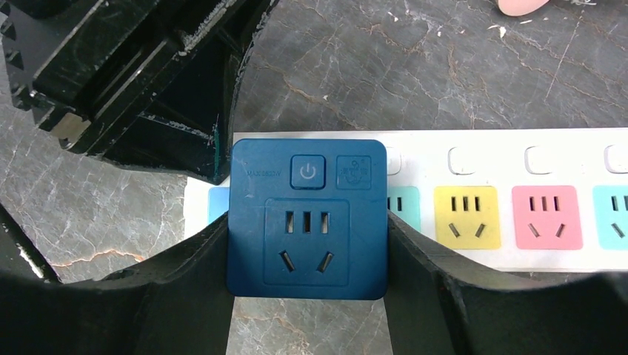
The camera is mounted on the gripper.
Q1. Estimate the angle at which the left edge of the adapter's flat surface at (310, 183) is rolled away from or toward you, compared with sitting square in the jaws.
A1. 1° away from me.

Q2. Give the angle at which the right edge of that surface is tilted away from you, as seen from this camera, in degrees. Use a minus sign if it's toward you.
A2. -2

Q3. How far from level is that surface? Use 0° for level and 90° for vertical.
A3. 3°.

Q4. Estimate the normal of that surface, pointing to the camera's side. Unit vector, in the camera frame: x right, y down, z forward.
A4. x=-0.02, y=-0.17, z=-0.98

